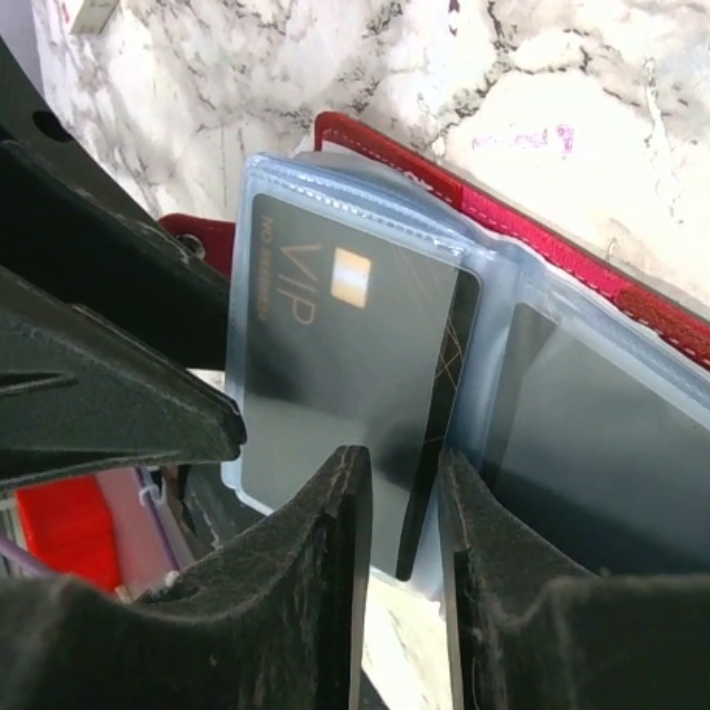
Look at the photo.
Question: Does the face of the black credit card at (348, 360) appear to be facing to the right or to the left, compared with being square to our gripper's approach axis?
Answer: To the left.

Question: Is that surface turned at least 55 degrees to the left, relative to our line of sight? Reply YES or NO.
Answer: NO

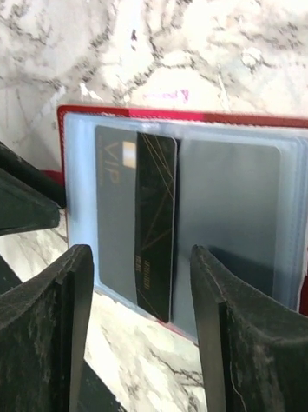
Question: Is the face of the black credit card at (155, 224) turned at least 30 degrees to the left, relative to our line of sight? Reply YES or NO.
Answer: YES

